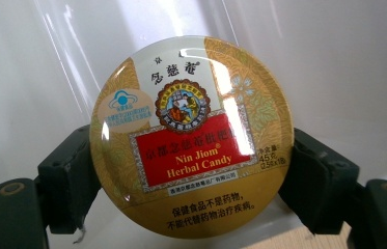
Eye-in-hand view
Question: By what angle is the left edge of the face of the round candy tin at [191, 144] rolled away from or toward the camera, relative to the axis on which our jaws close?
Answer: 0 degrees

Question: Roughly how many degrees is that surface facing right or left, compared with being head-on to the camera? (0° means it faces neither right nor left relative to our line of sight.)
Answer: right by 6 degrees

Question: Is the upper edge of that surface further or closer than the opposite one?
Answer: closer

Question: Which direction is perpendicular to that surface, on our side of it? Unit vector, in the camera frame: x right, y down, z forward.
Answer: x=0.12, y=0.08, z=-0.99

